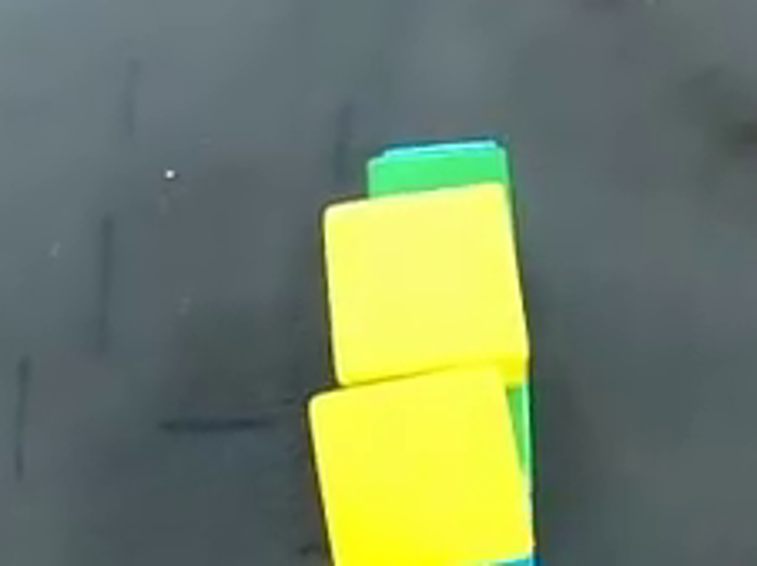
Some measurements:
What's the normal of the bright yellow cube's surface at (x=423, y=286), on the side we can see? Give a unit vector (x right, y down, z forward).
[-0.18, -0.29, -0.94]
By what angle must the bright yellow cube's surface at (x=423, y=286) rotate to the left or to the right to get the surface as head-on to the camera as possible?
Turn it to the right by 7°
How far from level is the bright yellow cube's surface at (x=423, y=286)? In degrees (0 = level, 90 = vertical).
2°
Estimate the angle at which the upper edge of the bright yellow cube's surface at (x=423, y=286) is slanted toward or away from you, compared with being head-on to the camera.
Away from me by 17°
